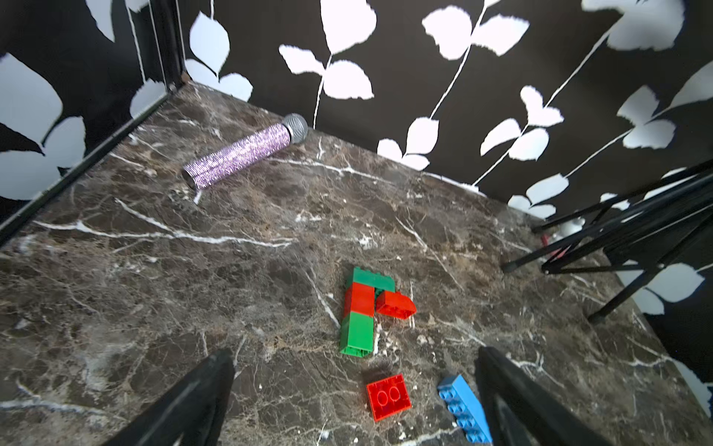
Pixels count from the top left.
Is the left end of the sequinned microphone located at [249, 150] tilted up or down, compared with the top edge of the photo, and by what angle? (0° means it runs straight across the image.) 26° down.
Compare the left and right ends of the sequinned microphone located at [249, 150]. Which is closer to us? Left.
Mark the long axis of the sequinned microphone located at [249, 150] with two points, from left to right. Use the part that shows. [186, 181] and [306, 122]
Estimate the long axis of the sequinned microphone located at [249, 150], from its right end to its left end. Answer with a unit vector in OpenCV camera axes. (-0.54, 0.55, -0.63)
